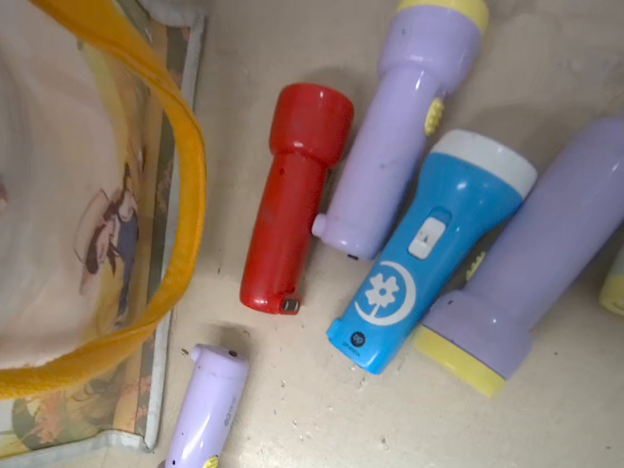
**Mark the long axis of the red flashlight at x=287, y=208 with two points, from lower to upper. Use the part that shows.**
x=261, y=312 and x=318, y=86

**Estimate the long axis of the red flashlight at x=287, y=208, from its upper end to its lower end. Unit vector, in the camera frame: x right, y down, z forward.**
x=-0.26, y=0.96, z=-0.06

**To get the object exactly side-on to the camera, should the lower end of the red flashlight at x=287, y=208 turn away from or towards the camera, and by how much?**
Turn it away from the camera by 6 degrees.

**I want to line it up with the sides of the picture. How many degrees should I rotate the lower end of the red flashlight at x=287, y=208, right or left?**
Turn it right by 14 degrees.

